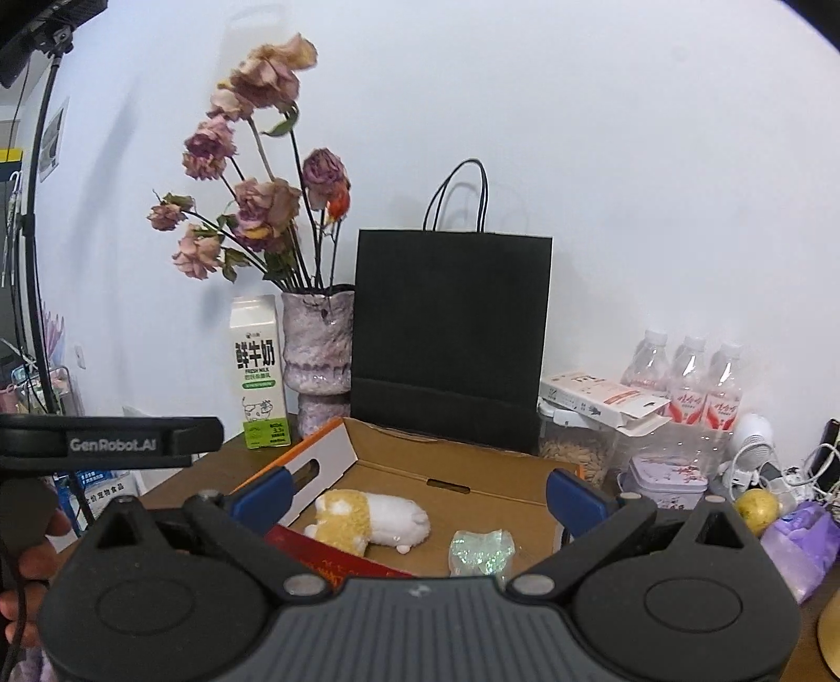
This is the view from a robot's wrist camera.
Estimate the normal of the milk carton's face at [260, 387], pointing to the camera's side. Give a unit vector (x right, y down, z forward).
[0.30, 0.22, -0.93]
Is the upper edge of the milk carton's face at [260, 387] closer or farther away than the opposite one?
closer
